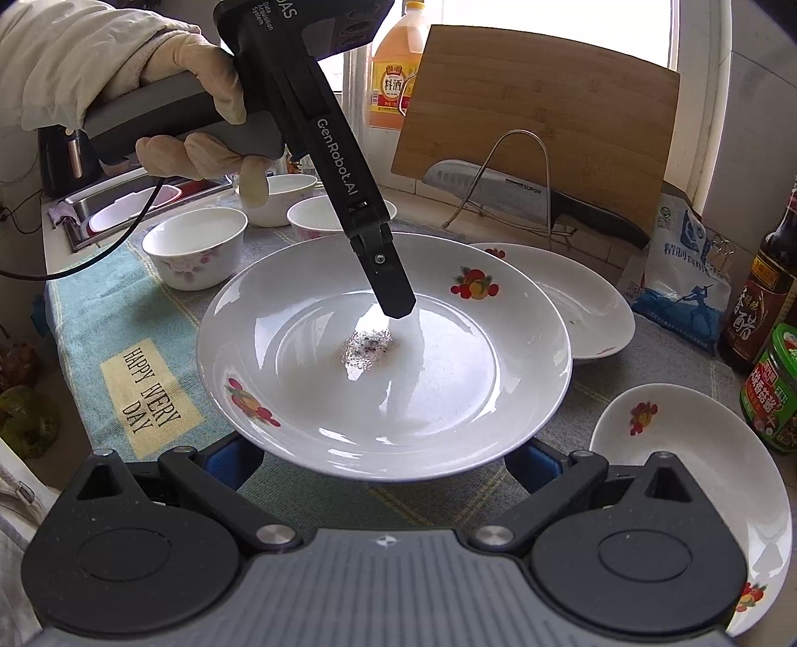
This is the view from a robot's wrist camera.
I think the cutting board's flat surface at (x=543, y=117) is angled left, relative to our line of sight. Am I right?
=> Yes
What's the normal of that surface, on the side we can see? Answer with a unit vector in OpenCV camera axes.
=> (-0.51, 0.18, -0.84)
